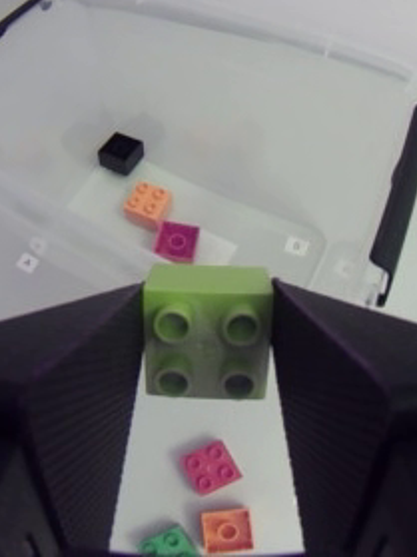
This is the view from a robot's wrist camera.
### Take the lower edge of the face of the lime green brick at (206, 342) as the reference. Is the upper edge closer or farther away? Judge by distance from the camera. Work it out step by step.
Normal (right, down, forward): (-0.05, 0.35, -0.94)
Result: closer

